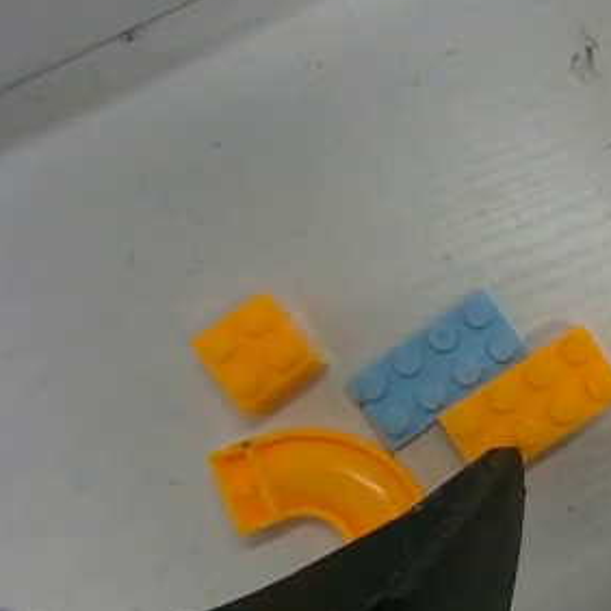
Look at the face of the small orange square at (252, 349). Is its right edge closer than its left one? yep
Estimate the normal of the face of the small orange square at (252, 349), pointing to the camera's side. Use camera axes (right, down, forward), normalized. (-0.23, -0.17, -0.96)
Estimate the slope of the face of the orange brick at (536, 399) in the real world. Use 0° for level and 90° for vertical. 1°
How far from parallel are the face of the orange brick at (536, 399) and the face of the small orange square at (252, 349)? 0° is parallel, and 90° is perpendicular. 2°
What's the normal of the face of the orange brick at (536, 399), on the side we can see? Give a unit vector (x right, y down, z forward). (-0.23, -0.14, -0.96)
